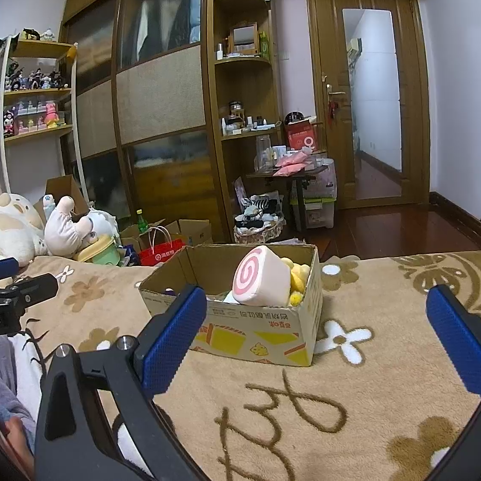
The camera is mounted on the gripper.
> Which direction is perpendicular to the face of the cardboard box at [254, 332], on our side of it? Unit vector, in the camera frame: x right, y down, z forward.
(-0.37, 0.46, -0.81)
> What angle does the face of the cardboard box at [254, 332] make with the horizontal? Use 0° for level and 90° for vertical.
89°
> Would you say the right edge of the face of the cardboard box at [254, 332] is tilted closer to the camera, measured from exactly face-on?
yes
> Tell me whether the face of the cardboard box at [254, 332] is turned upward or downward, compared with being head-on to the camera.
down
